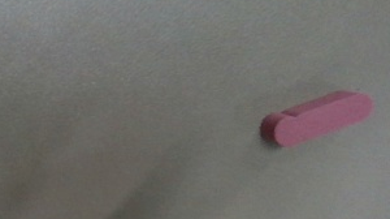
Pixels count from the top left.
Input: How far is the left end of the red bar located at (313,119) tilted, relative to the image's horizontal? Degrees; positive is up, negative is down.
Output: -18
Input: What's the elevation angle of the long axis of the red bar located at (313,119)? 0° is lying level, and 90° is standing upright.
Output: 1 deg
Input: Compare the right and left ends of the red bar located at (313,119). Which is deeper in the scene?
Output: right
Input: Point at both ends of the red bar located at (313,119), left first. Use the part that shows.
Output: (261,137) and (372,100)
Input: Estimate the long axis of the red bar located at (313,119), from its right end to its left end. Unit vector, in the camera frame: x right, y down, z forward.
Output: [-0.90, 0.33, -0.28]
